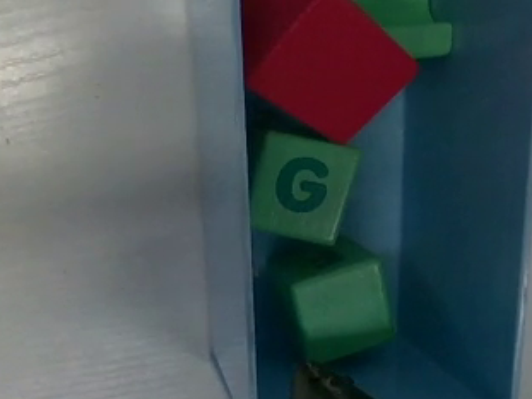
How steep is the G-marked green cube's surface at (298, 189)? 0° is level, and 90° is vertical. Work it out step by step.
Normal (right, down, forward): (0.19, 0.17, -0.97)
Up: (0.24, 0.15, -0.96)
Result: 3 degrees
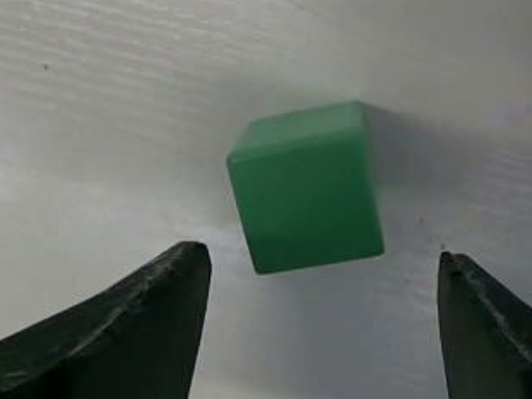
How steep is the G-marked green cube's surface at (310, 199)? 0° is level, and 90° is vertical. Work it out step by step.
Normal (right, down, forward): (-0.18, 0.28, -0.94)
Up: (-0.13, 0.34, -0.93)
Result: 5 degrees
